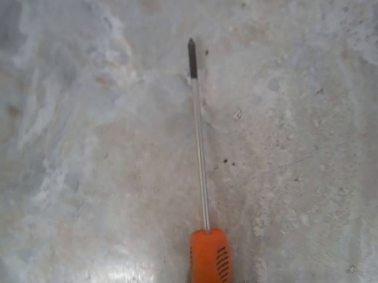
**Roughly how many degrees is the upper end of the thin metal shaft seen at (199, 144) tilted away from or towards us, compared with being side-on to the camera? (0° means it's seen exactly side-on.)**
3 deg away

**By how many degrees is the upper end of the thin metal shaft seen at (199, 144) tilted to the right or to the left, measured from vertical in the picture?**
5 deg left

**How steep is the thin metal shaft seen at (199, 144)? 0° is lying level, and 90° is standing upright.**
2 deg

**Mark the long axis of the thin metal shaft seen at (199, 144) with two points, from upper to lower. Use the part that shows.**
(190, 38) and (207, 234)

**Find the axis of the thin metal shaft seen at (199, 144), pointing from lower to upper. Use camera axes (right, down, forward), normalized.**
(-0.08, -0.99, 0.06)

